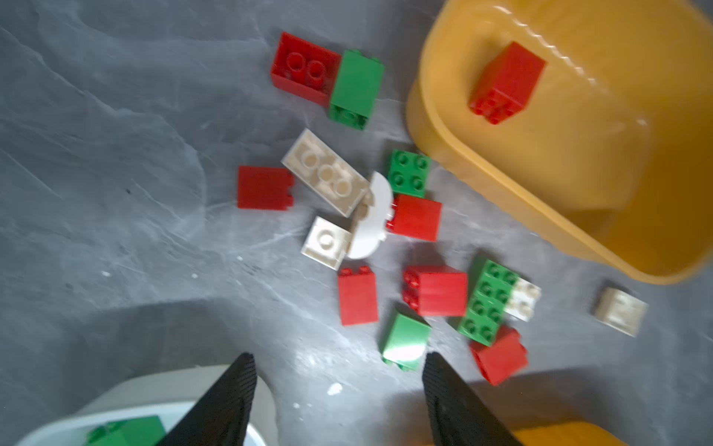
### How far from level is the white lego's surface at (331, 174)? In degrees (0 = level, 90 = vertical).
3°

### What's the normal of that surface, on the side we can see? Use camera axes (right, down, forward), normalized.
(0.09, 0.05, -1.00)

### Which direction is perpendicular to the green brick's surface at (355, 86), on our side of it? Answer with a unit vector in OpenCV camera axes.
(0.12, 0.04, -0.99)

